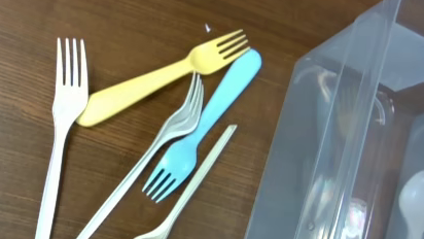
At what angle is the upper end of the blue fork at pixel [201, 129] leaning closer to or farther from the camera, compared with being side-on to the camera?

farther by 29 deg

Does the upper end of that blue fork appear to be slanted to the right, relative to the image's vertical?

yes

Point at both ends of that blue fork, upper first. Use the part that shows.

[256, 51] and [152, 199]

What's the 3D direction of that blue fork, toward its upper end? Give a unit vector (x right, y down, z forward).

(0.49, -0.72, 0.49)

